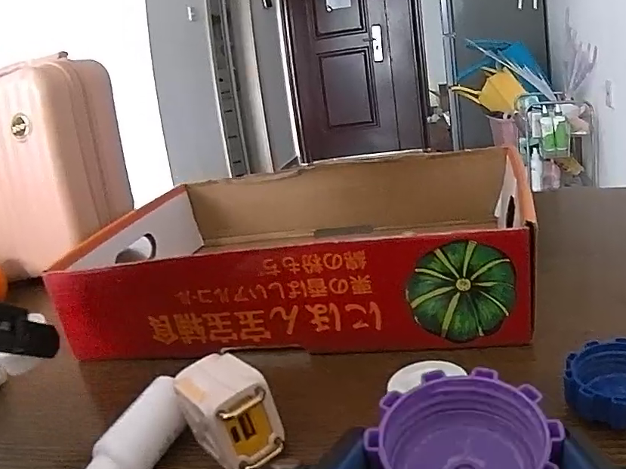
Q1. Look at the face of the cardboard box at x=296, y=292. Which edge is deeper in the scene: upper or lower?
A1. lower

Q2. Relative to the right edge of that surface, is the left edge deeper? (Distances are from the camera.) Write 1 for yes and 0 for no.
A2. 1

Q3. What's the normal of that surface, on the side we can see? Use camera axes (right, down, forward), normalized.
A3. x=-0.27, y=0.38, z=-0.89

